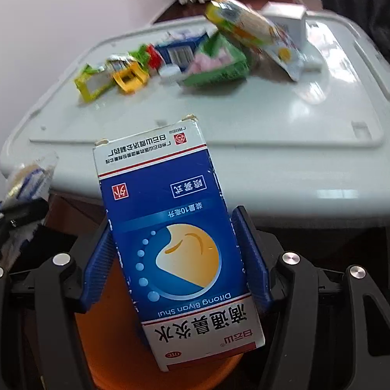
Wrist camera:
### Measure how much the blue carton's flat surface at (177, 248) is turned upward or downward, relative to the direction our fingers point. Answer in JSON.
{"direction": "up", "degrees": 34}

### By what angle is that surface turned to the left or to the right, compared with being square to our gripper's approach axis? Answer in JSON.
{"direction": "left", "degrees": 1}

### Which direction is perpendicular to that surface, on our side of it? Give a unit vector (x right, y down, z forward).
(0.05, -0.16, -0.98)

